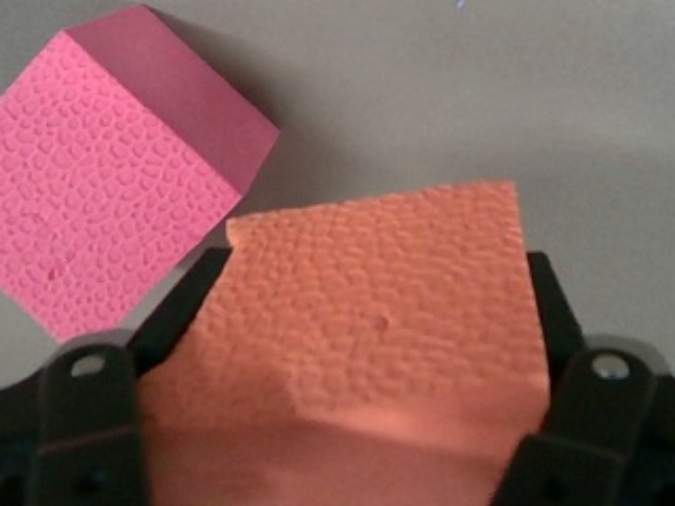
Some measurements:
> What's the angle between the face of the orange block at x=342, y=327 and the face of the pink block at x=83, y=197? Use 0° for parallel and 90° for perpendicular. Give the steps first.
Normal (right, down, forward): (-0.11, -0.82, -0.56)
Other normal: (-0.09, 0.38, -0.92)
Result: 78°
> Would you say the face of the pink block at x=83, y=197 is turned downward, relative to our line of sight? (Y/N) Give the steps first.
Normal (right, down, forward): (-0.09, 0.38, -0.92)
Result: Y
